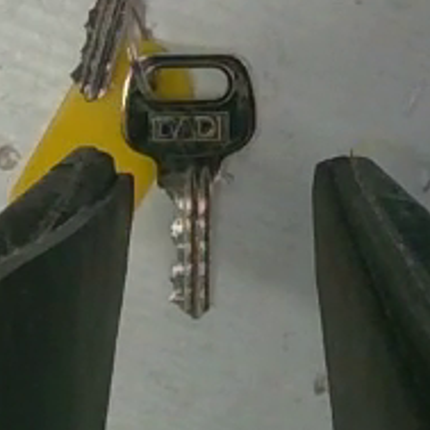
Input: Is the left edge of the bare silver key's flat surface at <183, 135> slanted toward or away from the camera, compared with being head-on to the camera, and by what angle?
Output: Toward the camera by 2 degrees.
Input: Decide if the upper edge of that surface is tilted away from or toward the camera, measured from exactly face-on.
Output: Toward the camera.
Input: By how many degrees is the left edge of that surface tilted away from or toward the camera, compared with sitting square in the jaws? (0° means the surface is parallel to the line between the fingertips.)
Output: Toward the camera by 4 degrees.
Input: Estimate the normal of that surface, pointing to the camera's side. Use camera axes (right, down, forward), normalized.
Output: [0.06, 0.39, -0.92]
